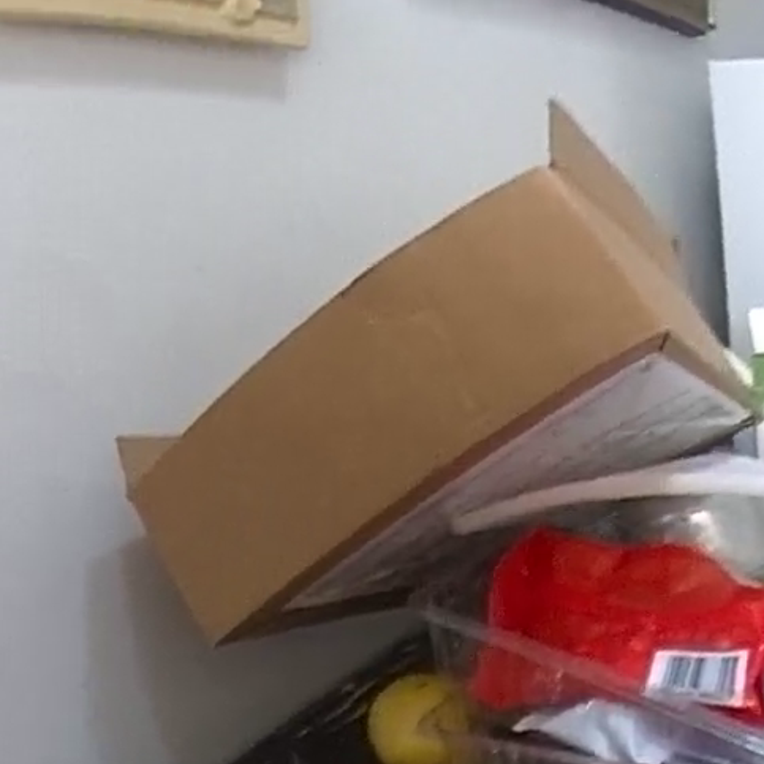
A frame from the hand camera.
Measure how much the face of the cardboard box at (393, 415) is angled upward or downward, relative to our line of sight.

upward by 2 degrees

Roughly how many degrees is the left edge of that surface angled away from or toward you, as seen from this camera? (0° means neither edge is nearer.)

away from me by 26 degrees

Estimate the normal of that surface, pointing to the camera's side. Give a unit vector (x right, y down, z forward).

x=-0.45, y=-0.07, z=-0.89

